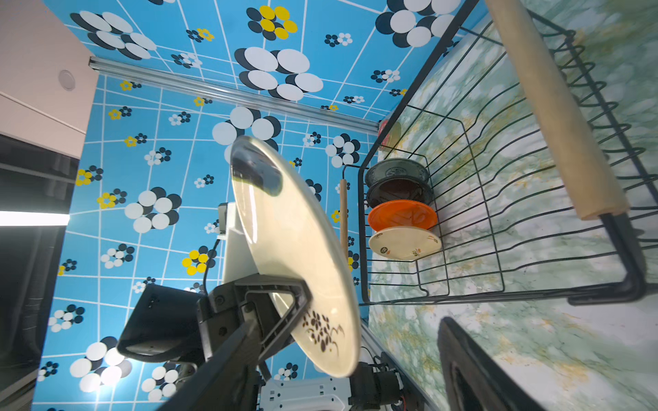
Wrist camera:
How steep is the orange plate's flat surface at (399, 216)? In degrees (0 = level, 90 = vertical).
77 deg
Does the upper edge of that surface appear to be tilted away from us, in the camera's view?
no
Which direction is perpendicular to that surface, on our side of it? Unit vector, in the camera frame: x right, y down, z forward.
x=-0.17, y=0.75, z=-0.64
